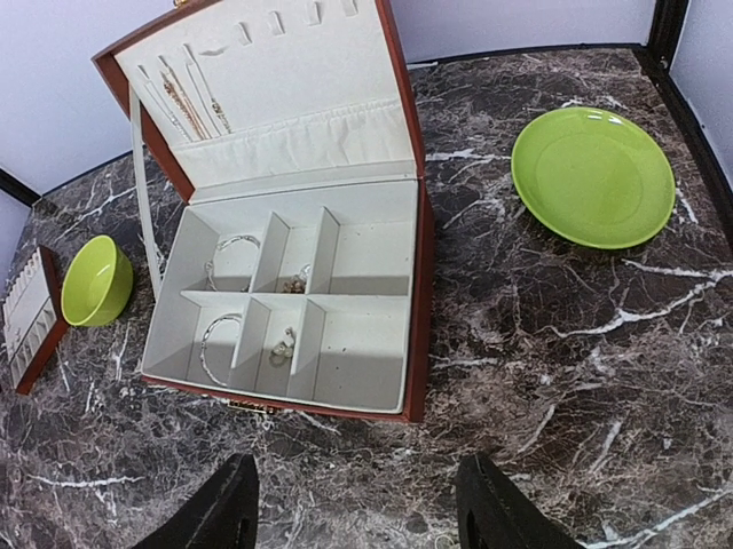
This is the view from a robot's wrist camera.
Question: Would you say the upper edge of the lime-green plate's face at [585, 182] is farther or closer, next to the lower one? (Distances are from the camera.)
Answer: farther

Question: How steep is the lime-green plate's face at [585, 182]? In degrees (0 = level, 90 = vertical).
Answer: 4 degrees

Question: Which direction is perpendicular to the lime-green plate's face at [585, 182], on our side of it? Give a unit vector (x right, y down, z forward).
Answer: (-0.26, -0.33, -0.91)

